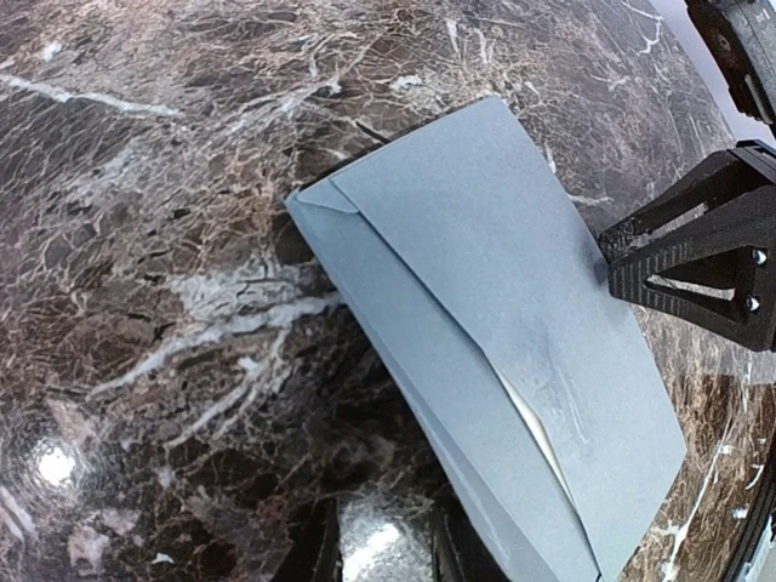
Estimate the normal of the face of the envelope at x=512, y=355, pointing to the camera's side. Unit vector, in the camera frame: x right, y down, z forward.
x=0.40, y=-0.18, z=-0.90
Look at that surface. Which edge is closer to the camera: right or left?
Left
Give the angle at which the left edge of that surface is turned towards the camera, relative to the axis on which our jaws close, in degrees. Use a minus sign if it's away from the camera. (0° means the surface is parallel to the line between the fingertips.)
23
